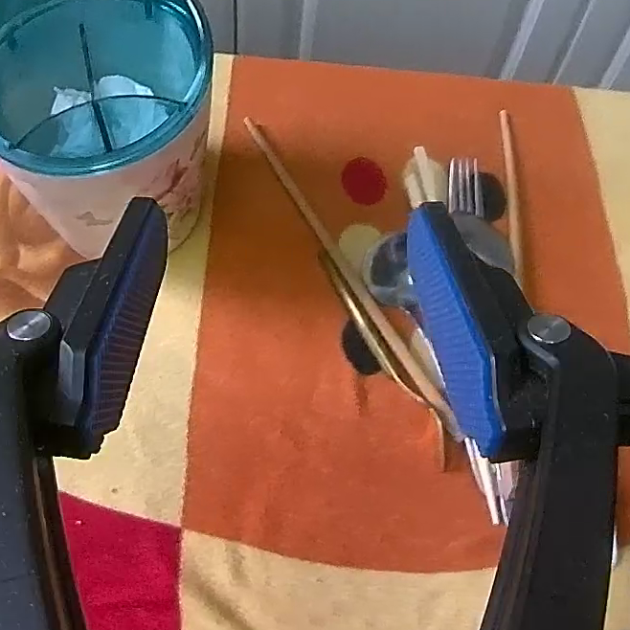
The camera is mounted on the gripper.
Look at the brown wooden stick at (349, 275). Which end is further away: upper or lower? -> upper
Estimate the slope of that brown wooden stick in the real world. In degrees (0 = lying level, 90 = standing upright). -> 0°
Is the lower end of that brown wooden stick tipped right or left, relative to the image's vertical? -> right
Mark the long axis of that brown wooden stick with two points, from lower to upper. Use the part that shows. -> (454, 429) and (246, 117)
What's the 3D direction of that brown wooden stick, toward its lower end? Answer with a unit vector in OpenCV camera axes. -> x=0.50, y=0.82, z=-0.28
